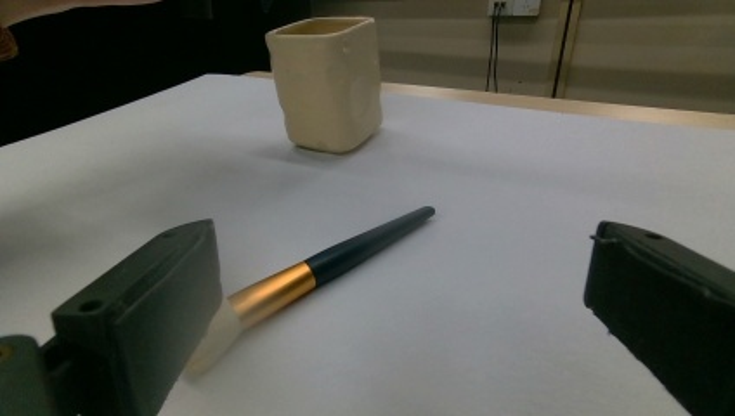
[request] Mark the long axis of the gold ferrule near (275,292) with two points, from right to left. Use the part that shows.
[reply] (311,272) and (236,313)
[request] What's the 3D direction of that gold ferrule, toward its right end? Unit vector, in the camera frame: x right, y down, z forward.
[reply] x=0.81, y=-0.41, z=0.43
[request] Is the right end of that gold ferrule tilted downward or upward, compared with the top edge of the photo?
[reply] Upward.
